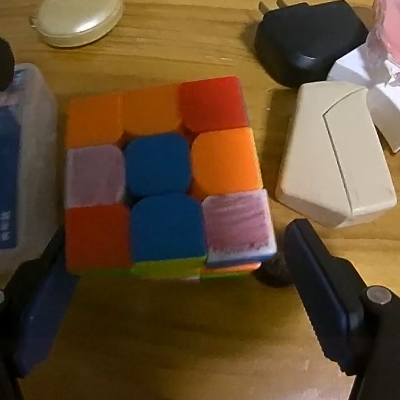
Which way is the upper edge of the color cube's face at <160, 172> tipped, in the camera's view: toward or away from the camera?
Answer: Away from the camera.
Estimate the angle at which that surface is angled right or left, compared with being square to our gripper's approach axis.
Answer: 5 deg left.
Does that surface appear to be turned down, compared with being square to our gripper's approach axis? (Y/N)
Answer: N
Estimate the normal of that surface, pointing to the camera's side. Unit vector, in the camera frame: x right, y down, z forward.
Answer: [-0.03, -0.29, -0.96]
